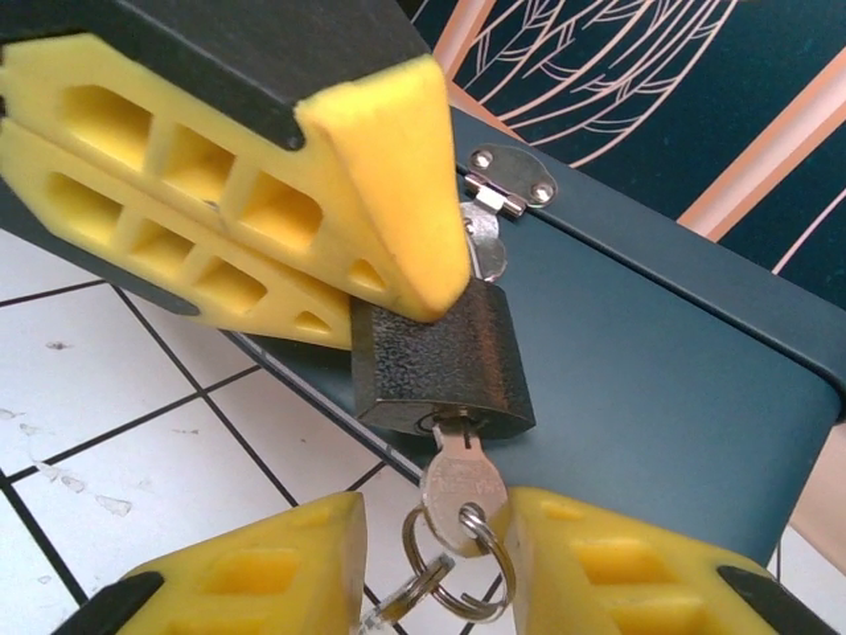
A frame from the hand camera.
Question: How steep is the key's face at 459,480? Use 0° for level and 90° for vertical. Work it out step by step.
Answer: Normal (right, down, forward): (0.38, -0.24, -0.89)
Up: (0.47, -0.67, -0.57)
Result: 31 degrees

